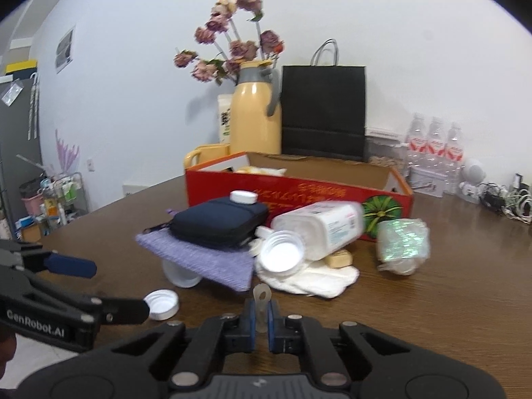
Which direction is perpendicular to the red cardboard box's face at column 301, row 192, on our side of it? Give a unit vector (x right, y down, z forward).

[-0.34, 0.34, -0.88]

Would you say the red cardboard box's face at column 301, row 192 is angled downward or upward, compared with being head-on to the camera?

Down.

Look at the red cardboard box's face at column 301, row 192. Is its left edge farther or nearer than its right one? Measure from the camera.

Farther.

